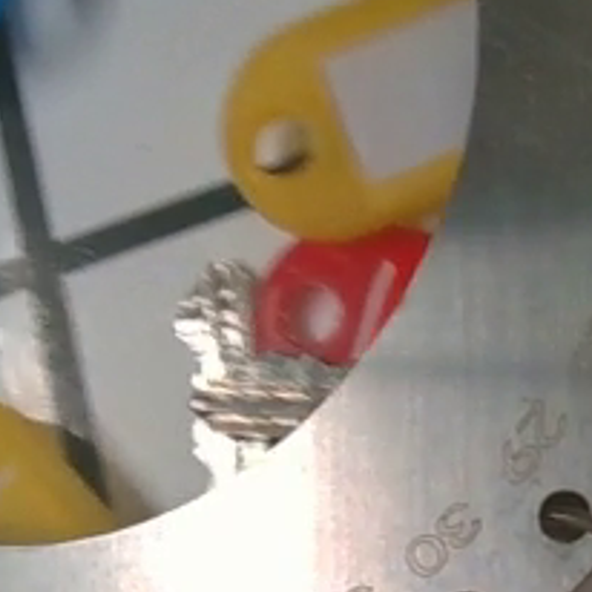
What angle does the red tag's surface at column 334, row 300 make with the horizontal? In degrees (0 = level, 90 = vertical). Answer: 9°.
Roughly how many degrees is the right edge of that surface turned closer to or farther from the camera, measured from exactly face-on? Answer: Closer to the camera by 25°.
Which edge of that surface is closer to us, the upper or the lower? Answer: The lower edge.
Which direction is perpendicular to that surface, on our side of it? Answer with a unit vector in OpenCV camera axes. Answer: (-0.44, -0.22, -0.87)
